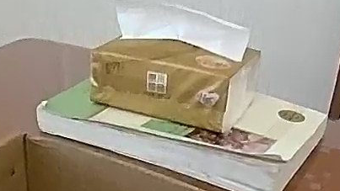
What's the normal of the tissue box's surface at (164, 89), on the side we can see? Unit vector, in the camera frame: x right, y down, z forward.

(-0.39, 0.24, -0.89)

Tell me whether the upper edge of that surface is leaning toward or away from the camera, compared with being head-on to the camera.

toward

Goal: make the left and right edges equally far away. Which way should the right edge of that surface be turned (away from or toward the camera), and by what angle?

turn it away from the camera by 24 degrees

